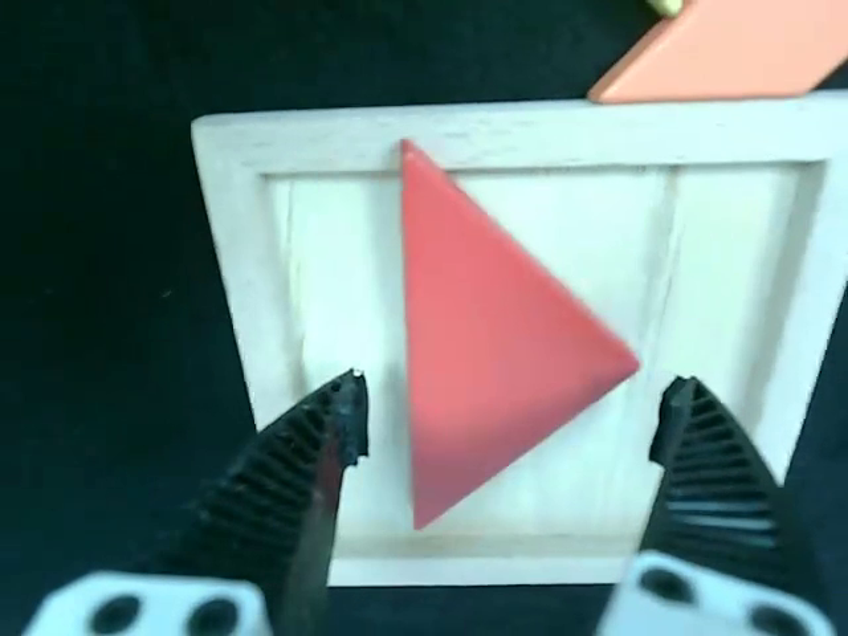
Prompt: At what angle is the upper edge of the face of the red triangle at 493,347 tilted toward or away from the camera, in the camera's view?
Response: 31° toward.

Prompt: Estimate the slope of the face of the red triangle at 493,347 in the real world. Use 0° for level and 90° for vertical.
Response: 1°.

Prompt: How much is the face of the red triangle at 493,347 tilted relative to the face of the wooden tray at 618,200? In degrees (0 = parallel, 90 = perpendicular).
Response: 1°.

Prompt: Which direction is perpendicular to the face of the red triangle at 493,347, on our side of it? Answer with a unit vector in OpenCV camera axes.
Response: [0.04, 0.47, -0.88]

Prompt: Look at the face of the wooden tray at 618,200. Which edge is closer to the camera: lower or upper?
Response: Upper.

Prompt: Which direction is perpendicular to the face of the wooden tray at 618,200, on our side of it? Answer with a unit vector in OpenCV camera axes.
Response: [0.05, 0.49, -0.87]

